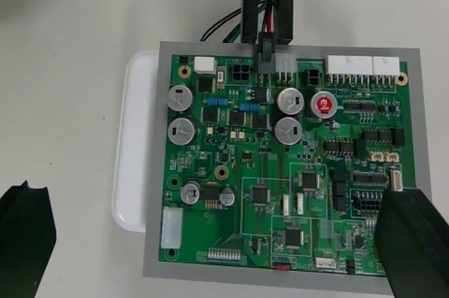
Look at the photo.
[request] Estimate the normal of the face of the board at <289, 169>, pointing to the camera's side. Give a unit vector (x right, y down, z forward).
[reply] x=-0.05, y=0.11, z=-0.99
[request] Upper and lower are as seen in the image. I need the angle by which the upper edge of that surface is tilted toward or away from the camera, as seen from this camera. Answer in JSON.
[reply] {"direction": "toward", "degrees": 9}
